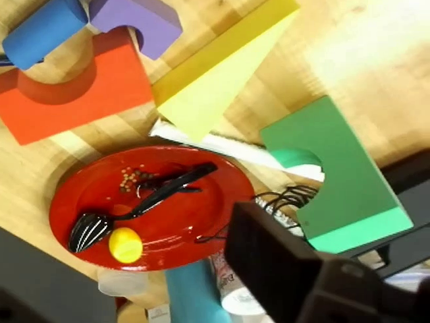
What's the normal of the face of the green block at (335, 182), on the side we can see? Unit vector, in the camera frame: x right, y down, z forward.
x=-0.49, y=-0.52, z=-0.70

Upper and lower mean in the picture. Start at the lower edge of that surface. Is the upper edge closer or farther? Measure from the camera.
farther

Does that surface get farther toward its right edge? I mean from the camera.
no

